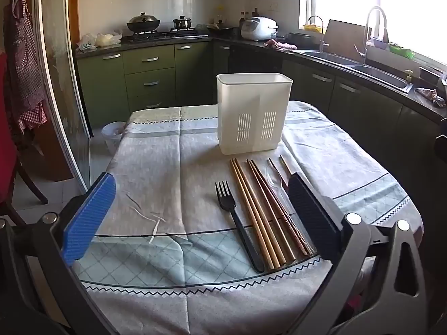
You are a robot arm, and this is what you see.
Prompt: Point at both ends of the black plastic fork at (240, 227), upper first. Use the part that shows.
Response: (218, 182) and (262, 272)

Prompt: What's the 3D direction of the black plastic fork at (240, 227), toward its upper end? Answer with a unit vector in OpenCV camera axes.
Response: x=-0.34, y=-0.64, z=0.68

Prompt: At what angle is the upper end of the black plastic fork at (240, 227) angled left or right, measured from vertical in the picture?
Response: 26° left

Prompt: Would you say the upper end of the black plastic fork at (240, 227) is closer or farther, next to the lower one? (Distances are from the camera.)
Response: Farther

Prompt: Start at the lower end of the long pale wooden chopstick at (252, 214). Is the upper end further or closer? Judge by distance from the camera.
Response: Further

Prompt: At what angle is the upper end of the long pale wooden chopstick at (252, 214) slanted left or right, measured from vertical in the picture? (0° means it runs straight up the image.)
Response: 20° left

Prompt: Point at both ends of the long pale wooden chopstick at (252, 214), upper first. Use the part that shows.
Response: (231, 159) and (271, 269)

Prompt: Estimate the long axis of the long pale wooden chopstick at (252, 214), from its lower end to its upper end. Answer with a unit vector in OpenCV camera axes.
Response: x=-0.21, y=-0.65, z=0.73

